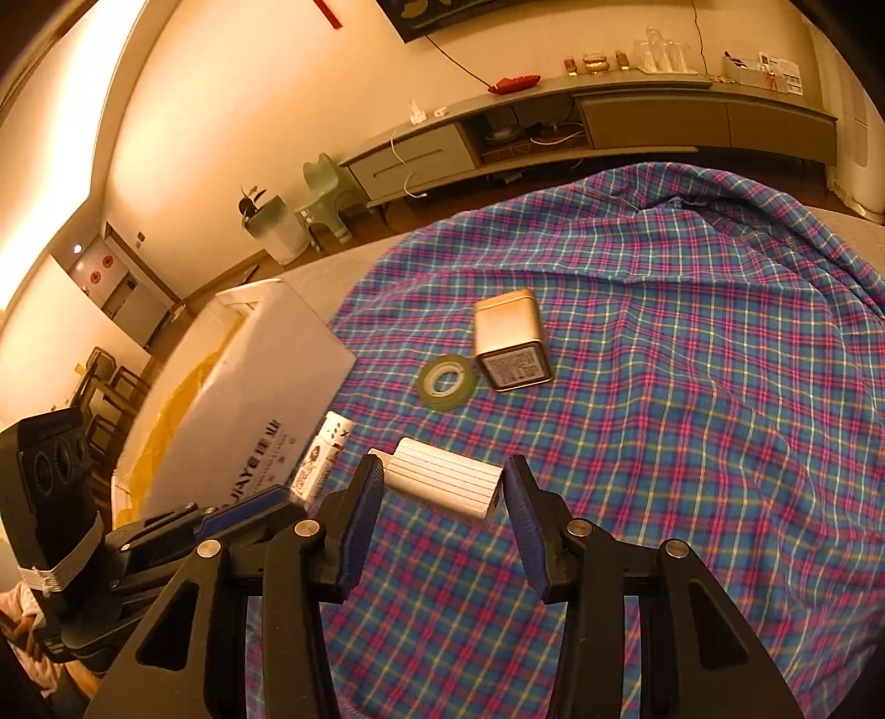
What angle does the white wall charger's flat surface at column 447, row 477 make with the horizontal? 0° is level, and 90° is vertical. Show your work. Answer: Normal (right, down, forward): [-0.20, -0.64, -0.74]
Up: [-0.44, -0.58, -0.68]
Result: 15 degrees
